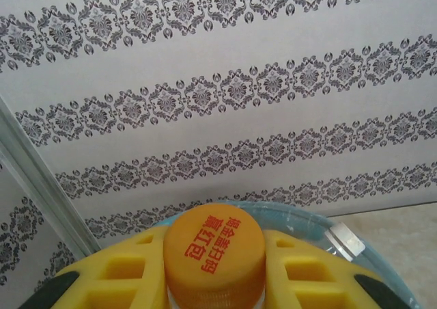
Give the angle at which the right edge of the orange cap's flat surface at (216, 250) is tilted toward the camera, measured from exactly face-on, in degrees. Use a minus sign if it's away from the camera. 0
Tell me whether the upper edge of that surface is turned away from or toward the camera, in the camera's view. Away from the camera.
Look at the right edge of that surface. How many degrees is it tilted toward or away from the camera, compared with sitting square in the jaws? 0 degrees.
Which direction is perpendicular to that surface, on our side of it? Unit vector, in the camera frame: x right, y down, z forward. [0.01, -0.77, -0.63]
